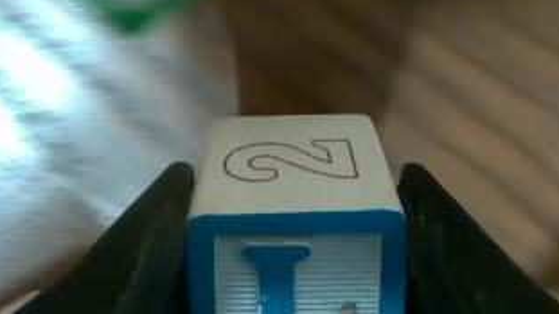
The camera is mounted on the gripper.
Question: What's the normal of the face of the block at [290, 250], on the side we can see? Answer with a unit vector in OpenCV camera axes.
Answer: (0.01, 0.39, -0.92)

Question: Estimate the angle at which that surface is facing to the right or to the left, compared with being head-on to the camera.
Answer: 2° right

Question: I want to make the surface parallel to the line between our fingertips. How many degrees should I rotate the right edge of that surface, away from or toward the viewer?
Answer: turn it 1° toward the viewer

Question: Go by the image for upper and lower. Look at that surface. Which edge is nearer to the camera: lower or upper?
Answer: upper

